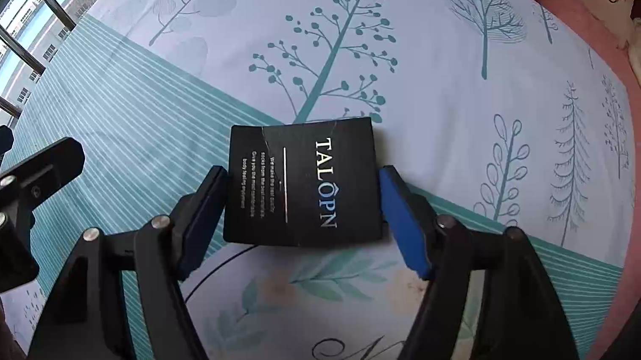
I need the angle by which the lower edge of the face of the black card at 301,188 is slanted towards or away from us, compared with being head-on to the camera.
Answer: 5° towards us
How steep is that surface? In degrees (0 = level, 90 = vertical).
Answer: 1°
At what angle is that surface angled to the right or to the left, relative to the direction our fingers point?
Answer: 4° to the left
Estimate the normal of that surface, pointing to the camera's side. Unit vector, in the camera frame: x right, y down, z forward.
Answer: x=0.01, y=-0.13, z=-0.99
